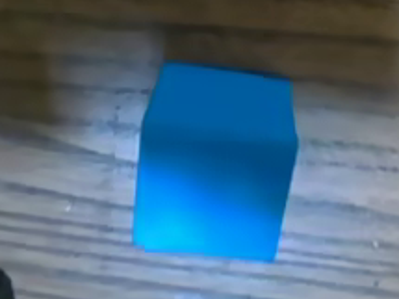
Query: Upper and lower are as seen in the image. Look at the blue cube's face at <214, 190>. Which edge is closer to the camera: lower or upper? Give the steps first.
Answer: Normal (right, down, forward): [-0.05, 0.38, -0.92]
Result: upper
